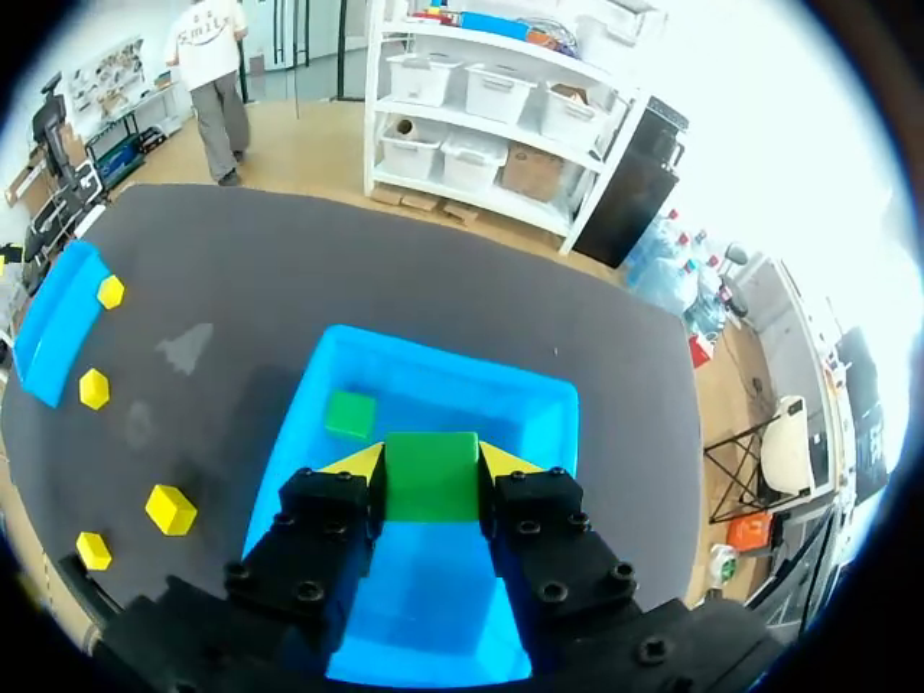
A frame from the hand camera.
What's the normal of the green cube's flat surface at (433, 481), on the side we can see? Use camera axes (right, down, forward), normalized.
[0.07, -0.37, -0.93]
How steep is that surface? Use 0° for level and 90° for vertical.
10°
